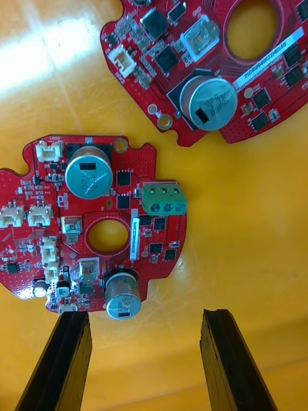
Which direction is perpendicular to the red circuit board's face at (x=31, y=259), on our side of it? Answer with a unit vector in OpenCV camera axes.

(0.22, 0.42, -0.88)

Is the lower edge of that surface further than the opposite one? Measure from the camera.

Yes.

